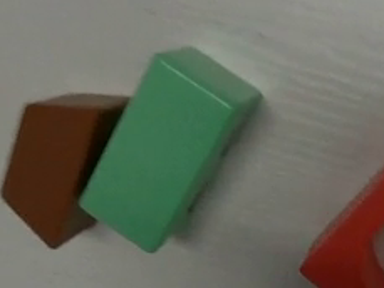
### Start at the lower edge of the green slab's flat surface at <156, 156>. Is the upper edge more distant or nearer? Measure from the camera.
nearer

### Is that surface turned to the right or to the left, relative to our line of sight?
to the left

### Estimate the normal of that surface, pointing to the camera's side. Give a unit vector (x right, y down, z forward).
[-0.32, 0.20, -0.93]

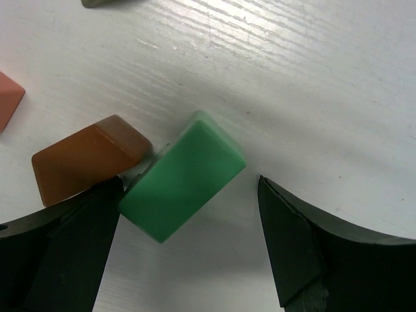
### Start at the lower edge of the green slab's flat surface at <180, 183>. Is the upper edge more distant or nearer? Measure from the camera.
nearer

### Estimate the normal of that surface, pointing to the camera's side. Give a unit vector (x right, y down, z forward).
[0.02, 0.29, -0.96]

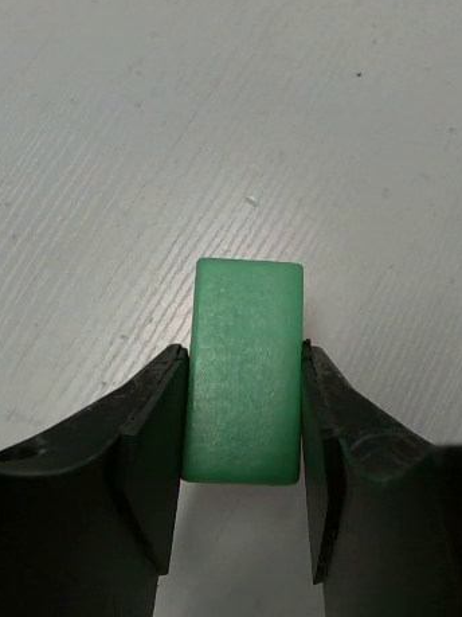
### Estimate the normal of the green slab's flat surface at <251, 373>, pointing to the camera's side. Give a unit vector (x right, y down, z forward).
[0.00, -0.23, -0.97]

